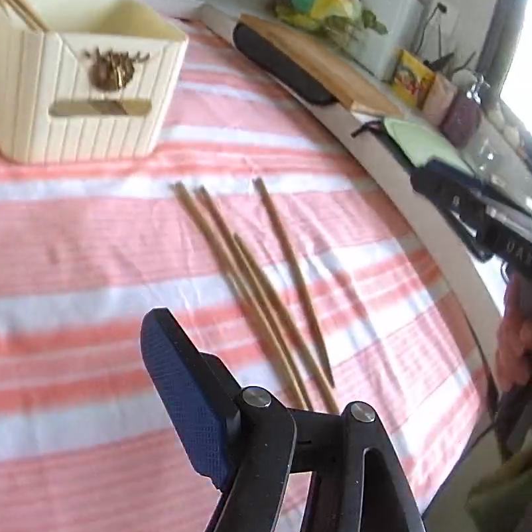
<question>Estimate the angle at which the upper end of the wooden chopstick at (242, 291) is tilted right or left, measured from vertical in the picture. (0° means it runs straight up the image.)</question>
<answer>Left by 30°</answer>
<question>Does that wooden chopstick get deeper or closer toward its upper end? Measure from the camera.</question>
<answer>Deeper</answer>
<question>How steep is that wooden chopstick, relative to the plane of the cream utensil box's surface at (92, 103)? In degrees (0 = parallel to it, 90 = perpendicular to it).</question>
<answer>89°</answer>
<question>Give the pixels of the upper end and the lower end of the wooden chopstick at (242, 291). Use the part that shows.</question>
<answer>(175, 184) and (299, 401)</answer>
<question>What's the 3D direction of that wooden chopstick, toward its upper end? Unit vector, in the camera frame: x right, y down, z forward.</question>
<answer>[-0.54, -0.77, 0.32]</answer>
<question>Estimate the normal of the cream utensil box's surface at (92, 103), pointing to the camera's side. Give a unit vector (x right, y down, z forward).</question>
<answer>[0.53, 0.78, -0.33]</answer>
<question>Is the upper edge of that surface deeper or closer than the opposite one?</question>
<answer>Closer</answer>
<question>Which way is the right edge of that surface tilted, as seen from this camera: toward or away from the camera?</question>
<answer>Away</answer>
